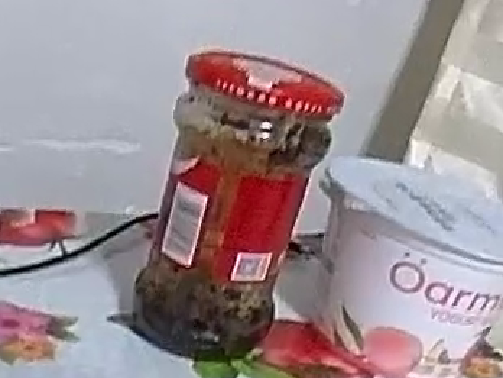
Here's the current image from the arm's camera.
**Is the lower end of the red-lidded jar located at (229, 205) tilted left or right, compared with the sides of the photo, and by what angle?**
16° left.

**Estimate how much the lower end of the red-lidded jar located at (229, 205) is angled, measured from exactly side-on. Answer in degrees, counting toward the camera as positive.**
-21

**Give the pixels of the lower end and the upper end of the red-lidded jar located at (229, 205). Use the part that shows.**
(188, 355) and (272, 58)

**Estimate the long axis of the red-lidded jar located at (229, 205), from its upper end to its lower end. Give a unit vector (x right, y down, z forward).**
(-0.26, 0.91, 0.32)

